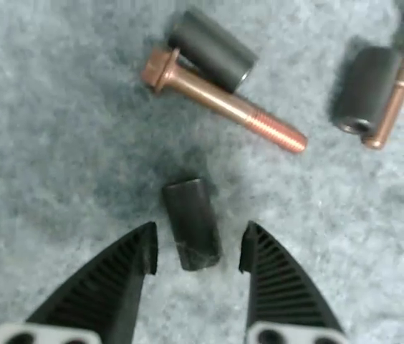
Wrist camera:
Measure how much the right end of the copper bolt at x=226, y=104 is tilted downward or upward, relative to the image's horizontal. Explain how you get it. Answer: Ends: right x=306, y=146; left x=147, y=61
Result: 28 degrees down
